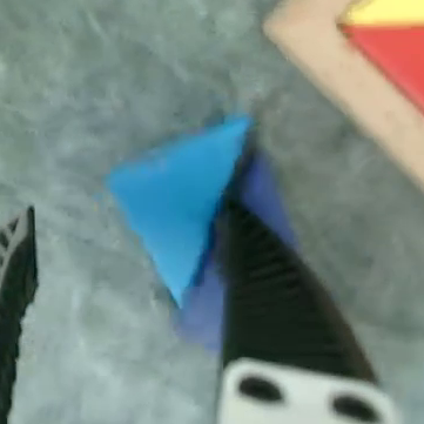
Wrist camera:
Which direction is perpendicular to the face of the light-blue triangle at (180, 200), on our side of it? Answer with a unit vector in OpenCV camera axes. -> [0.11, 0.33, -0.94]
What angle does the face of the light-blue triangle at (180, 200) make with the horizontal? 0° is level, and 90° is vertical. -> 1 degree.
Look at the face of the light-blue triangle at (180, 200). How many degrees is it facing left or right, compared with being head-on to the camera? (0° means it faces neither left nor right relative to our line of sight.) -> Right by 3 degrees.
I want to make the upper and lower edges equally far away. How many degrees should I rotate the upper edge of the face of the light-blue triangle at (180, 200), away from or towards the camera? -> Turn it away from the camera by 18 degrees.
